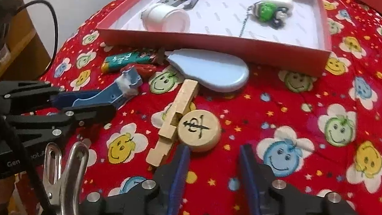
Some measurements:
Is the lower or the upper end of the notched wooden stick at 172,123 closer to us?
lower
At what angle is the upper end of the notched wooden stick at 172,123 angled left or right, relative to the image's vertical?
right by 24°
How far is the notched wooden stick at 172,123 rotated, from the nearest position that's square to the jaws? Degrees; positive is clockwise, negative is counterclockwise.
24
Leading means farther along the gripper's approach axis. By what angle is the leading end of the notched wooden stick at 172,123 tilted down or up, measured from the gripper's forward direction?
up by 46°
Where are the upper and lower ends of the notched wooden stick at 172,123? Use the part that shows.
192,79 and 153,167
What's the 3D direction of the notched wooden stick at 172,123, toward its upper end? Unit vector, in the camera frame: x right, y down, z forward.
(0.36, -0.84, 0.40)
